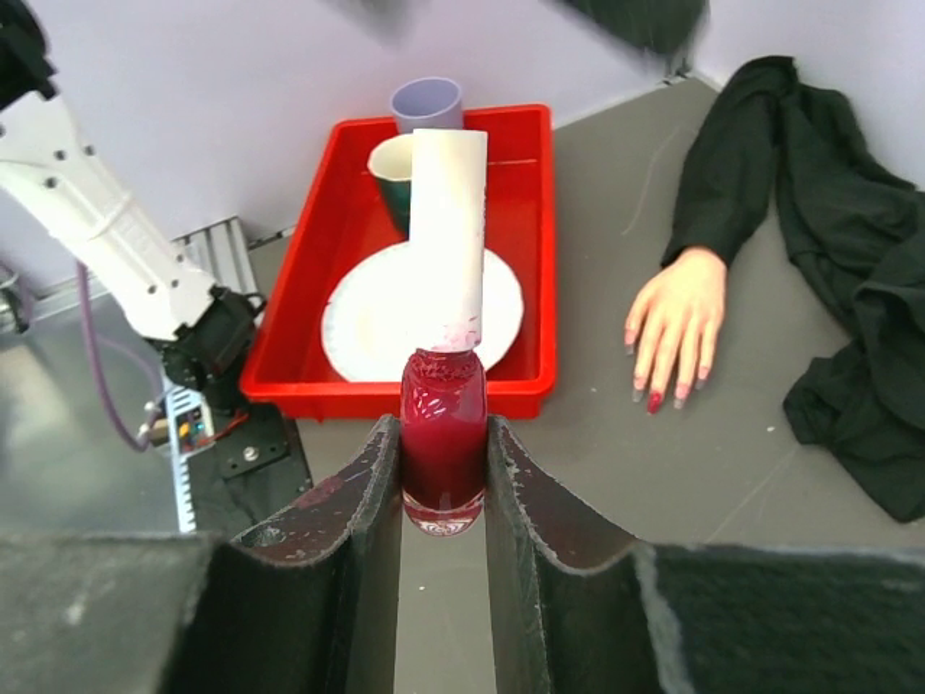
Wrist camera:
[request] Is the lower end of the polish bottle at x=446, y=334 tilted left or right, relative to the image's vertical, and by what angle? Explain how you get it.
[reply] Ends: lower x=443, y=535; upper x=449, y=130
Result: 1° left.
